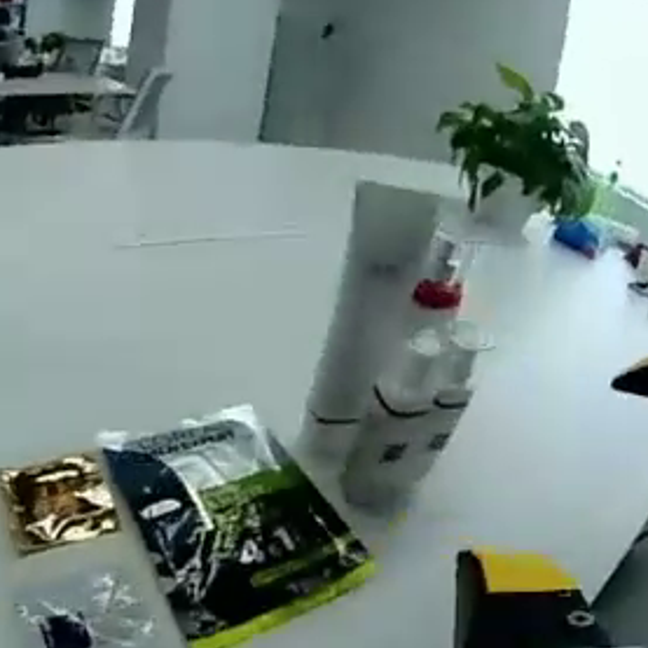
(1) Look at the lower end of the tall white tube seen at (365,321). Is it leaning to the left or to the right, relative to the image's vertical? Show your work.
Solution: Ends: lower (314,453); upper (406,186)
Result: left
